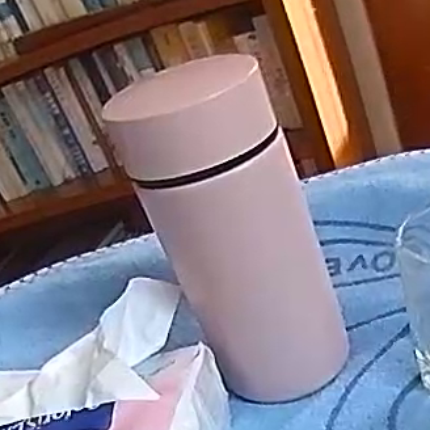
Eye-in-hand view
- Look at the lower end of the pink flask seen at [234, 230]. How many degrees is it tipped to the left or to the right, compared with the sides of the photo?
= 21° right
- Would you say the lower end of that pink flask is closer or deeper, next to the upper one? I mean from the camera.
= deeper
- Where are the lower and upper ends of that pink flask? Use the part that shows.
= [297, 397] and [169, 68]
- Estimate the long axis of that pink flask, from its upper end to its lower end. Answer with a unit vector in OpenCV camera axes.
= x=0.32, y=0.82, z=0.47
